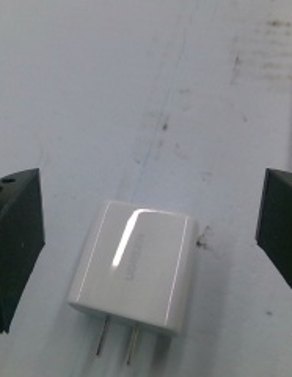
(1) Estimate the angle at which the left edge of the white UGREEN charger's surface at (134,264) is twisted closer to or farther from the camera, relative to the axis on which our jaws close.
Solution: 5° farther from the camera.
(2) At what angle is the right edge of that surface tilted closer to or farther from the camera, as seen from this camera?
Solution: 3° closer to the camera.
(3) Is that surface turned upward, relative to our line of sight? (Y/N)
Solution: Y
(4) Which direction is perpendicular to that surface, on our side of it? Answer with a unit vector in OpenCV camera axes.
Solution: x=-0.02, y=-0.49, z=-0.87
